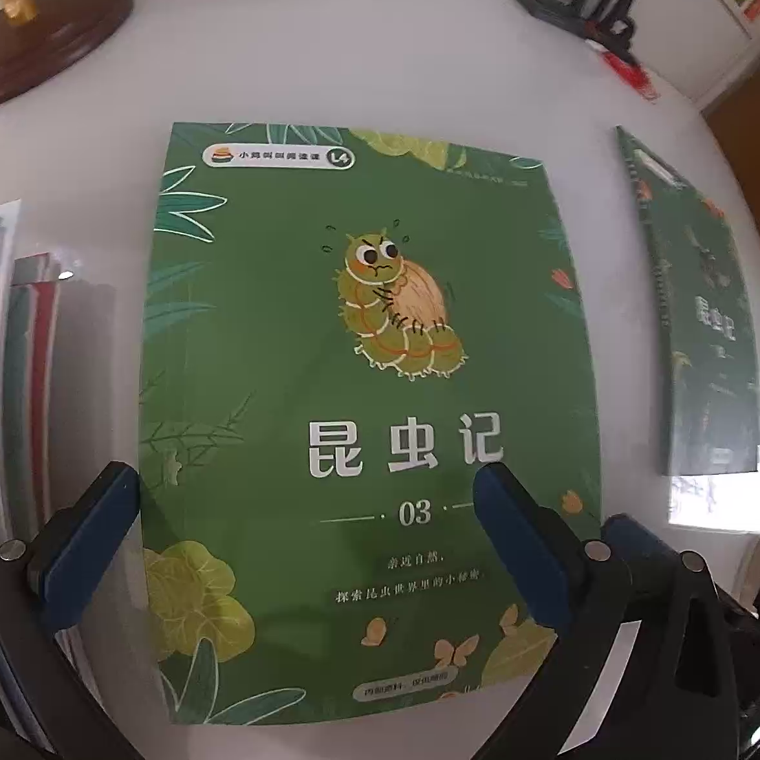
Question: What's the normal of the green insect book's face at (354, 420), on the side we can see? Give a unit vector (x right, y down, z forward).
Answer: [0.28, -0.16, -0.95]

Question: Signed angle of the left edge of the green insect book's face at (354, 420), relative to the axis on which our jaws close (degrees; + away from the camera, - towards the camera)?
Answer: -5

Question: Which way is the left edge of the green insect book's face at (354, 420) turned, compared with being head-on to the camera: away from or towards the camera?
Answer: Towards.

